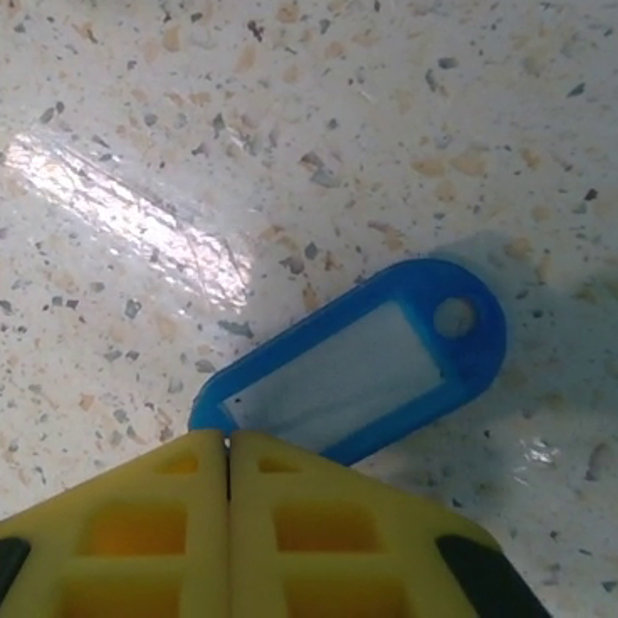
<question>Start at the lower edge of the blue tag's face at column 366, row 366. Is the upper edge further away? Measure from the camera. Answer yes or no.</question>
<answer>No.</answer>
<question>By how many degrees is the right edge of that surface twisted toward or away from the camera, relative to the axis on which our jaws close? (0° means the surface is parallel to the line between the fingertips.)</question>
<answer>Toward the camera by 9°.</answer>
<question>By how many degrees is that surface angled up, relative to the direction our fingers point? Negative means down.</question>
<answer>20</answer>
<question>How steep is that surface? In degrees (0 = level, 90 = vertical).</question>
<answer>12°.</answer>
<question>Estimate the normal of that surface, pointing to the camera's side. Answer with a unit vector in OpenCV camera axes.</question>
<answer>x=-0.04, y=0.24, z=-0.97</answer>
